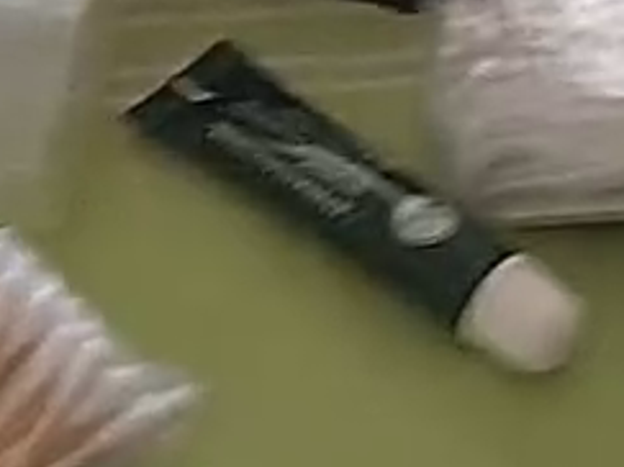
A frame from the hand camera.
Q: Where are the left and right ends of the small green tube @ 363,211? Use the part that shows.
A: 158,64 and 567,360
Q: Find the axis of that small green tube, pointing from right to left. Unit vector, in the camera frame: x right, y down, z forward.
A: x=-0.72, y=-0.53, z=0.44
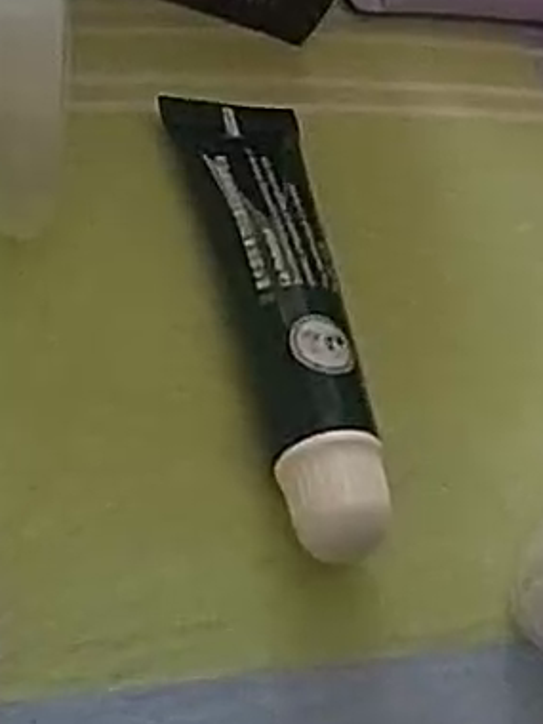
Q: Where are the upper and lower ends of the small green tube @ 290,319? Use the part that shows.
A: 217,80 and 352,561
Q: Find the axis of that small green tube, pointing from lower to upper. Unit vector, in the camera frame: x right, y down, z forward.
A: x=-0.21, y=-0.81, z=0.55
